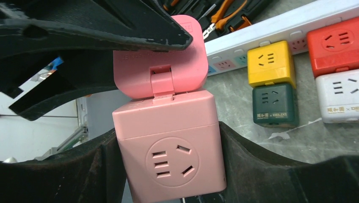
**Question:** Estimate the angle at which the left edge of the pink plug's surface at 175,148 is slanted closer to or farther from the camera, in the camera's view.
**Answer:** 2 degrees farther from the camera.

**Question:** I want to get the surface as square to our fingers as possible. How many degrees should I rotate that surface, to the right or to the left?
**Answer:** Turn it 1 degree to the left.

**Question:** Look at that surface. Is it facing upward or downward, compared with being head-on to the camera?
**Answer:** Downward.

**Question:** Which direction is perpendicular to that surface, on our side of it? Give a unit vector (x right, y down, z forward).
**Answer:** x=-0.01, y=0.13, z=-0.99

